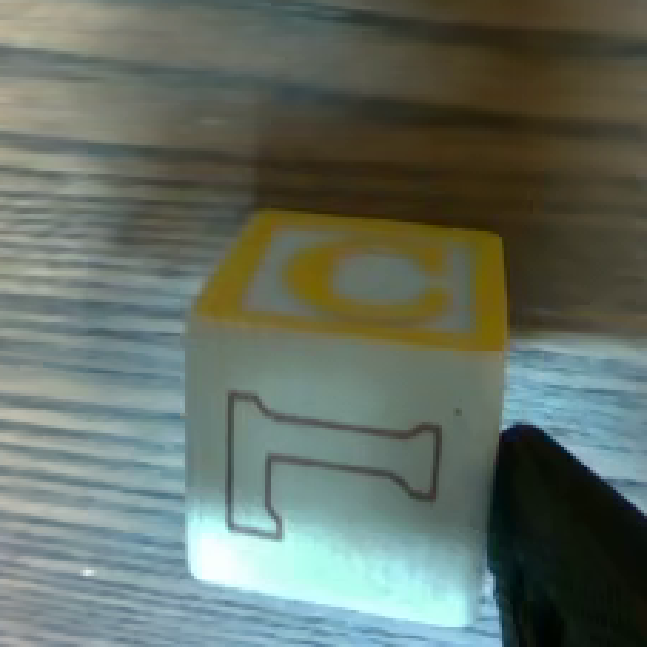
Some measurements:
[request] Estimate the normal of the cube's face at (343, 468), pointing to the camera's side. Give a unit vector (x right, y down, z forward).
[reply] [-0.14, 0.38, -0.91]
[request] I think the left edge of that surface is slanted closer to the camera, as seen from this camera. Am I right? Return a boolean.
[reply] false
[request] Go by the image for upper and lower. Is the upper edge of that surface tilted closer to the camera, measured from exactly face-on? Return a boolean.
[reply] true
